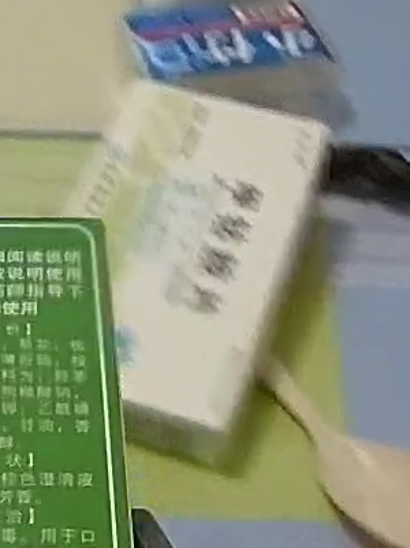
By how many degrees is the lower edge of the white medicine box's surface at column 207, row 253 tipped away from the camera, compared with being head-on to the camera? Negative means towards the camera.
-35
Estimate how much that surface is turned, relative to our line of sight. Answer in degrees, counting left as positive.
-1
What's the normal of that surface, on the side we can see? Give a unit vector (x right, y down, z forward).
(0.02, -0.56, -0.83)
